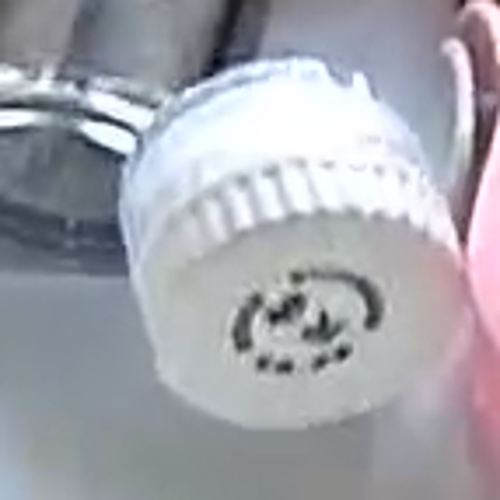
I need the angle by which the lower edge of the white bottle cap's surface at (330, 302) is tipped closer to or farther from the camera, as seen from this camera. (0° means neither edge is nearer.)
Farther by 44°
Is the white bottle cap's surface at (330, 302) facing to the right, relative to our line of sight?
Yes
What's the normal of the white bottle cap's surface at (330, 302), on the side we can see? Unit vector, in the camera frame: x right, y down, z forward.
x=0.12, y=0.67, z=-0.73
